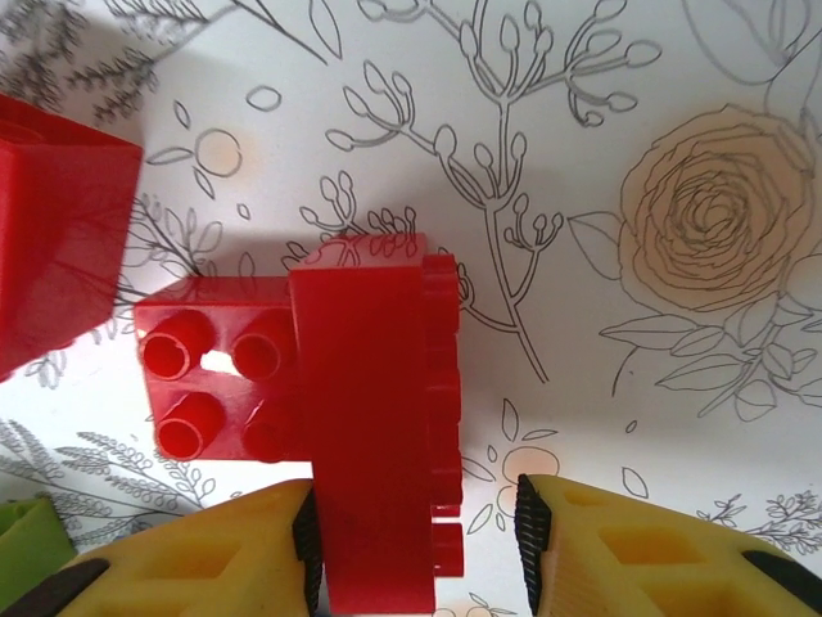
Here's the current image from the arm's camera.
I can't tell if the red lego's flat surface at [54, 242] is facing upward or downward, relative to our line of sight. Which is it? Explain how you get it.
Normal (right, down, forward): (0.95, 0.31, 0.04)
Result: downward
